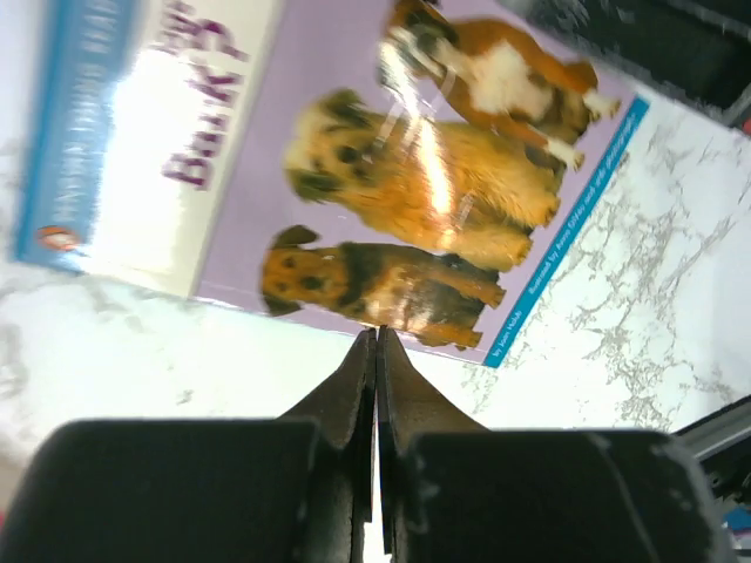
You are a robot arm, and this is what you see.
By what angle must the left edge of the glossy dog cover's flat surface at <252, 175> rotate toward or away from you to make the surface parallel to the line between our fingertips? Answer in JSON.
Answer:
{"turn": "away", "degrees": 15}
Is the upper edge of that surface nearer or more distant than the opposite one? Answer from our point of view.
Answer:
nearer
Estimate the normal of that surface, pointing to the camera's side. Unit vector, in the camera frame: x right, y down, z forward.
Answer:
[0.24, 0.38, -0.89]
